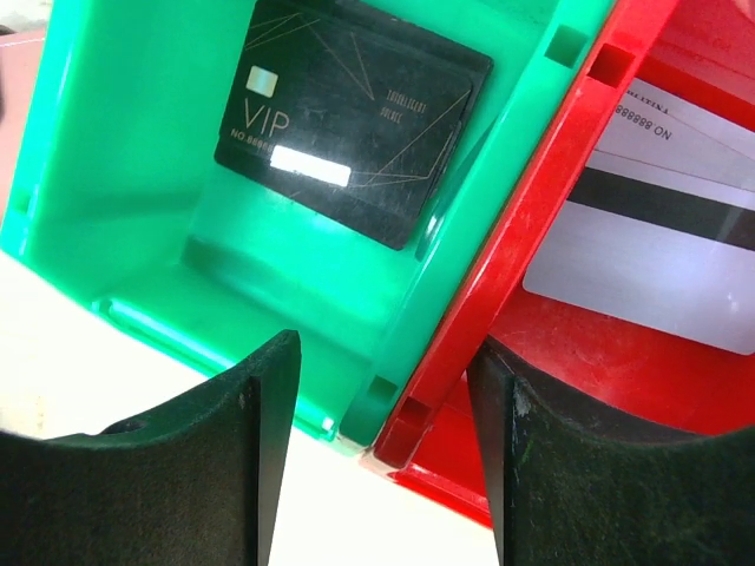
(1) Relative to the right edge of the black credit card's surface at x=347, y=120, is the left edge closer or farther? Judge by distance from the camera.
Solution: farther
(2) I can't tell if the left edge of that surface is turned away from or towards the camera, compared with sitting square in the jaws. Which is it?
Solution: away
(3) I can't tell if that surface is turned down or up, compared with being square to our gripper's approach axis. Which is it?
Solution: up
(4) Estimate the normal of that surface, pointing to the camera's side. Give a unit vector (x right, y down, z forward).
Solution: [-0.26, 0.19, -0.95]
